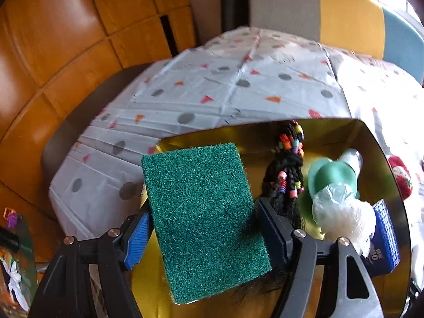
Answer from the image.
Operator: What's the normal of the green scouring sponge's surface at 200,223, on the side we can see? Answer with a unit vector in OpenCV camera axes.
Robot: (0.15, -0.36, -0.92)
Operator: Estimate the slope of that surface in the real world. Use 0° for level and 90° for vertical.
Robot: 23°
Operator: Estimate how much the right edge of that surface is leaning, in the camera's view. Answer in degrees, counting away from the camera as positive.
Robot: 5
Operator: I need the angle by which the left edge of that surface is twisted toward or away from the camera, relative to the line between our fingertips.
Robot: 6° toward
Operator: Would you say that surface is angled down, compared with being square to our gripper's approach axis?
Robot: no
